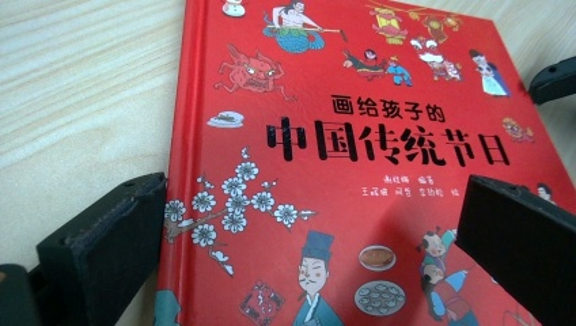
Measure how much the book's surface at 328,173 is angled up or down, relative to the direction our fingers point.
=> 42 degrees up.
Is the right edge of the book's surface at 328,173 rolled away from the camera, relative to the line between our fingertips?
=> Yes.
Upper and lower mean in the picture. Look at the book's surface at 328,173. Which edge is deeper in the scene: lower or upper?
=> Upper.
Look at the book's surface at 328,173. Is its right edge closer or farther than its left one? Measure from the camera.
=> Farther.
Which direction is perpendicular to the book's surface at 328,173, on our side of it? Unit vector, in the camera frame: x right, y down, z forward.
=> [0.22, -0.41, -0.89]
